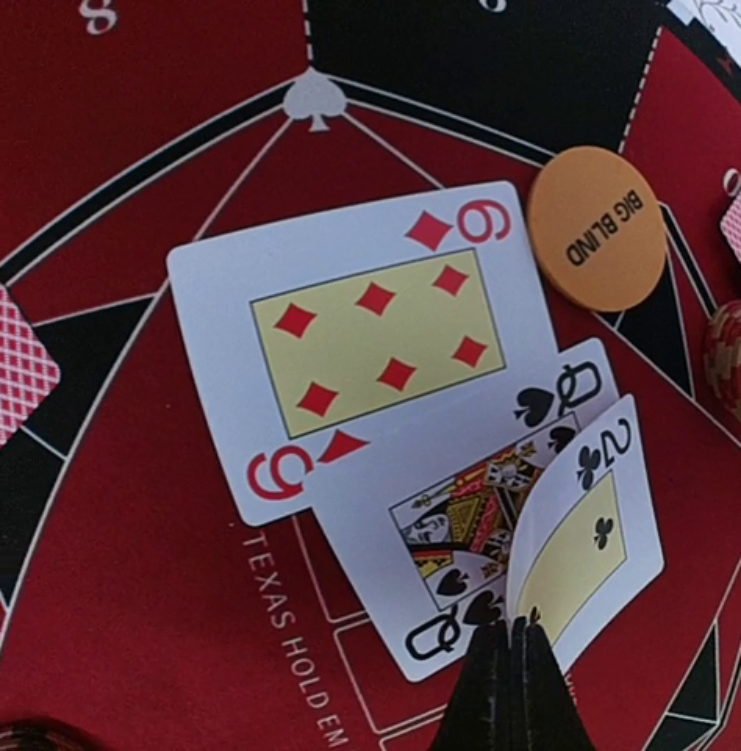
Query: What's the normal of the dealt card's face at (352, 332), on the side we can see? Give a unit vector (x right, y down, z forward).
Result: (0.23, 0.00, -0.97)
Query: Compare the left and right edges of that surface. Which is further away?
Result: the right edge
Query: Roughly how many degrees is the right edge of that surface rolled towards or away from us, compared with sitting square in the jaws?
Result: away from us by 28 deg
